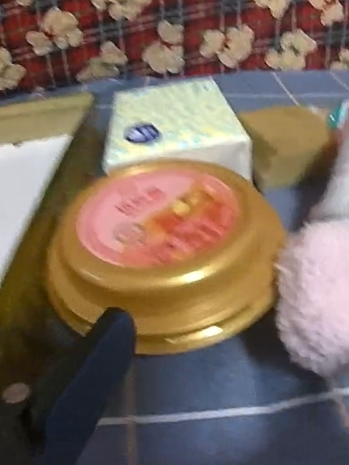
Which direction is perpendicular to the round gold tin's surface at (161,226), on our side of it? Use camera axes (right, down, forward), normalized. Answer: [-0.13, -0.77, -0.63]
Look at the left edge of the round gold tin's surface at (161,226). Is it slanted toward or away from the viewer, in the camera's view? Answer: Away.
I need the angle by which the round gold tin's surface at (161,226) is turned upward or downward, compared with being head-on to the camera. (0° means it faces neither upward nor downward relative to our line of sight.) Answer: Up by 52 deg.
